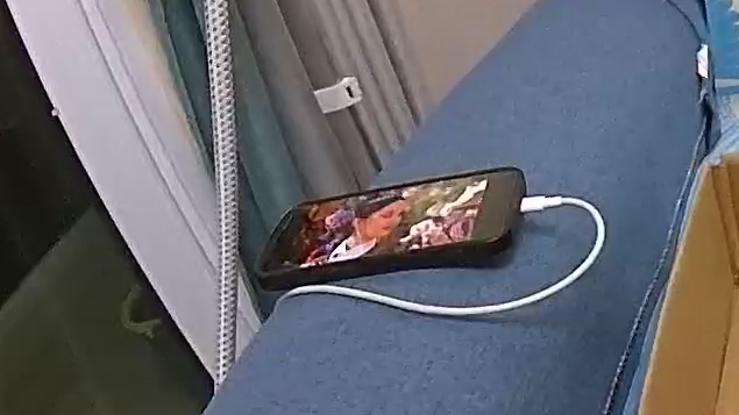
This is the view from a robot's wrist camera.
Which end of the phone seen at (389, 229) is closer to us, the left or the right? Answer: The right end.
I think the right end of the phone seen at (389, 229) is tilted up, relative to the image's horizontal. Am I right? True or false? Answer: True.
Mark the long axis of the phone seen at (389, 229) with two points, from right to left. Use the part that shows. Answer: (528, 206) and (252, 256)
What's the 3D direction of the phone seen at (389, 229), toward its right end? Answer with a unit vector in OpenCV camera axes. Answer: (0.92, -0.16, -0.36)
